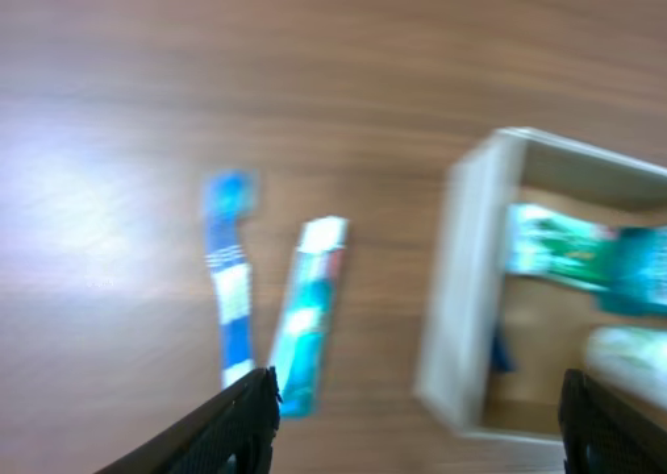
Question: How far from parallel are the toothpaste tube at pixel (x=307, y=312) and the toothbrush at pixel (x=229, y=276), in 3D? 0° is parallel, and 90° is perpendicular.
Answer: 17 deg.

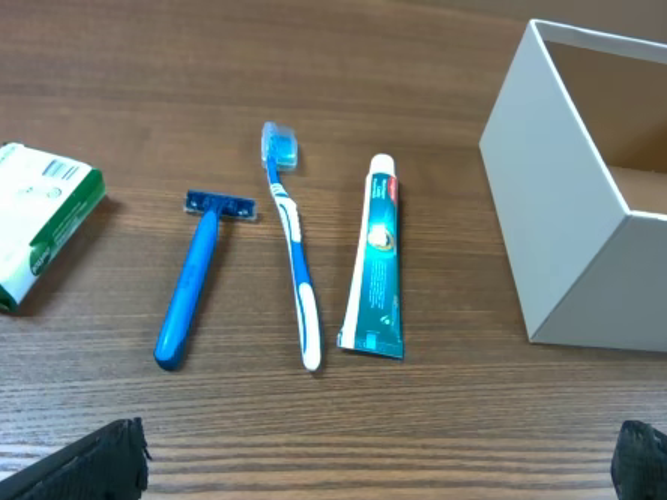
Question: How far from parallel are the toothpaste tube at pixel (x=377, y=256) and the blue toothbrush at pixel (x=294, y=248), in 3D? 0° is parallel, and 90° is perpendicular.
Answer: 18 deg.

